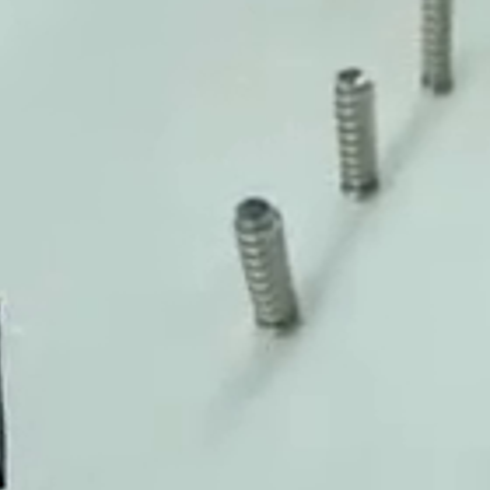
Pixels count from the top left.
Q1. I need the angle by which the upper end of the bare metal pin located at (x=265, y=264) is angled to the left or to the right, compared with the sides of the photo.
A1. 12° left.

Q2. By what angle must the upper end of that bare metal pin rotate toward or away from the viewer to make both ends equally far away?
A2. Turn it 49° away from the viewer.

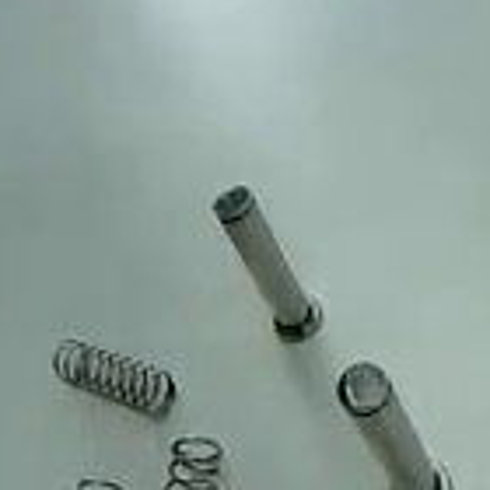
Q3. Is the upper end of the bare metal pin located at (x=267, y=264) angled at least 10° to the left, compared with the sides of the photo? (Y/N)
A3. Y

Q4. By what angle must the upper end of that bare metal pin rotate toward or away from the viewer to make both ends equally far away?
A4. Turn it 45° away from the viewer.

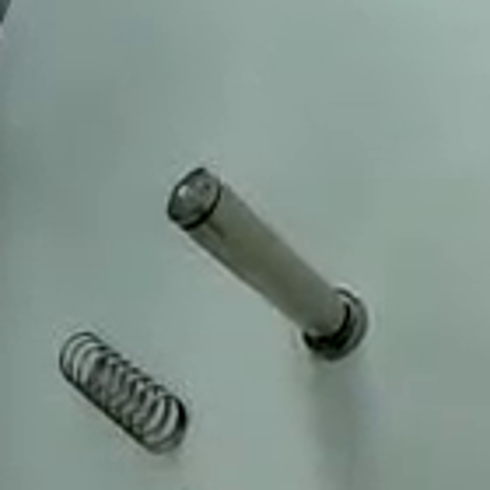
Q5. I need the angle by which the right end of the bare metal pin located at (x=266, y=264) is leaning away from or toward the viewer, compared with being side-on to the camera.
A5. 45° away.

